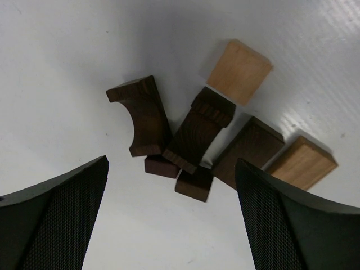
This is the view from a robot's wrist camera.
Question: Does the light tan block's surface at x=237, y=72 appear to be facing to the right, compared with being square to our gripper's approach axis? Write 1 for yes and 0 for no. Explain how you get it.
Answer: Normal (right, down, forward): x=-0.29, y=0.43, z=-0.86
Fingers: x=0.01, y=-0.77, z=0.64
Result: 0

